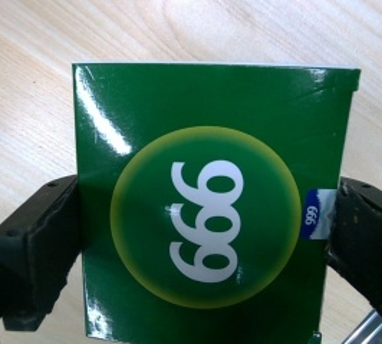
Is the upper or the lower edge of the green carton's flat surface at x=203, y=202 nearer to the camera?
upper
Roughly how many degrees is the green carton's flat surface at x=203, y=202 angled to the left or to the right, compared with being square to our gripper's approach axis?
6 degrees left
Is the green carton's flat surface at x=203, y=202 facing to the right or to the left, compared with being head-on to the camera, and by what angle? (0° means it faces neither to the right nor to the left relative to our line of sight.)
1 degree left
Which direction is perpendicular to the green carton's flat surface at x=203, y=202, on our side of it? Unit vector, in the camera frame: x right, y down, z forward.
x=-0.04, y=0.21, z=-0.98
